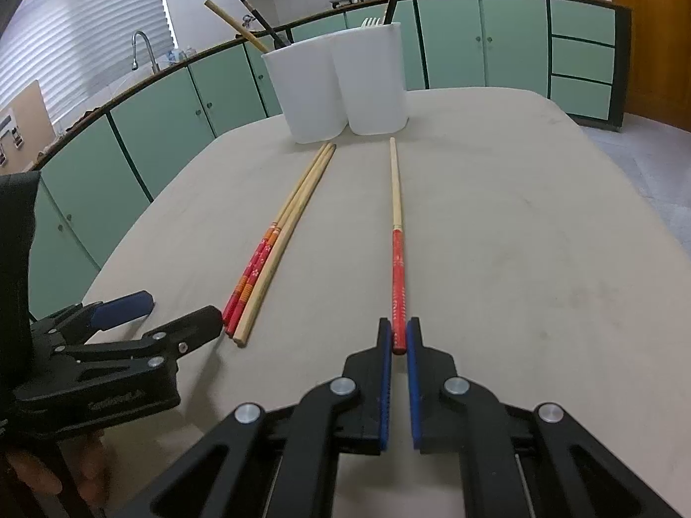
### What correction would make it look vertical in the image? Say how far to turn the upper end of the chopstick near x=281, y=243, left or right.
Turn it left by 25°

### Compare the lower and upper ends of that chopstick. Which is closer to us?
Lower

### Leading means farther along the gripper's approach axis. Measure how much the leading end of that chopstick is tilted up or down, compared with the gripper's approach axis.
Up by 30°

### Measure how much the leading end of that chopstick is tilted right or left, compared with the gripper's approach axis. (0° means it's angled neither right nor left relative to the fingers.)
Right by 4°

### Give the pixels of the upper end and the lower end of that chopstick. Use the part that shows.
x=333, y=144 and x=238, y=345

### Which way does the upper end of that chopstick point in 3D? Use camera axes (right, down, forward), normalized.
(0.18, -0.72, 0.67)

